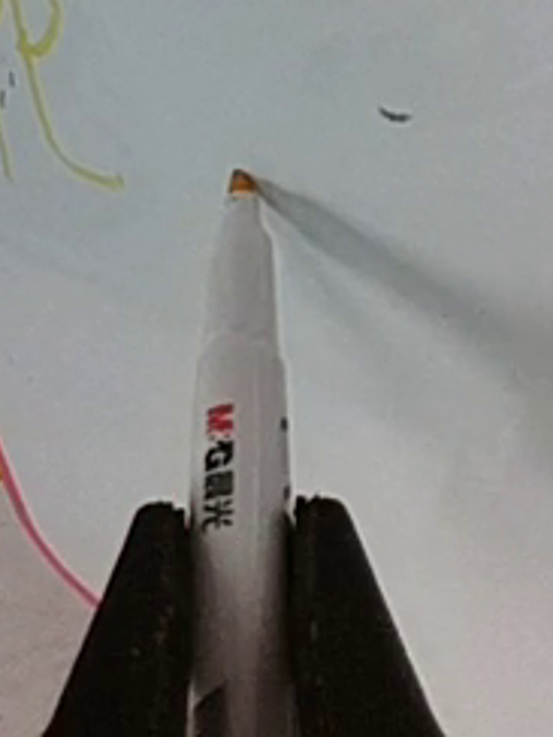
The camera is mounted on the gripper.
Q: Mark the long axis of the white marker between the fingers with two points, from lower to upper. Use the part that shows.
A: (241, 735) and (242, 173)
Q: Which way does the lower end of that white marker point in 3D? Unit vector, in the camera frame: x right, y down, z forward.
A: x=0.03, y=0.68, z=-0.73
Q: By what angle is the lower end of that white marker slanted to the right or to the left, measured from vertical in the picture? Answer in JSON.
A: {"direction": "none", "degrees": 0}
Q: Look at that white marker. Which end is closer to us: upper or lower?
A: The lower end.
